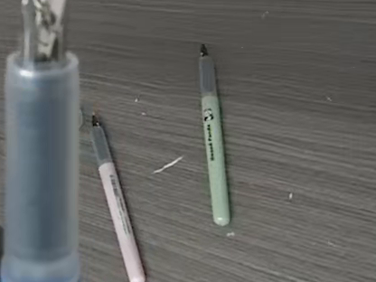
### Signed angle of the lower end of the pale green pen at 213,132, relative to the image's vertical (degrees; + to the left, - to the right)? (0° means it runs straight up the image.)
-6

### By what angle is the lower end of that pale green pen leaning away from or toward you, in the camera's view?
25° toward.

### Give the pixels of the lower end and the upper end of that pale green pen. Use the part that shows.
223,226 and 204,44

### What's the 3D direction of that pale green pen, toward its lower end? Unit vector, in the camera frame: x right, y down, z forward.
x=0.05, y=0.91, z=-0.41

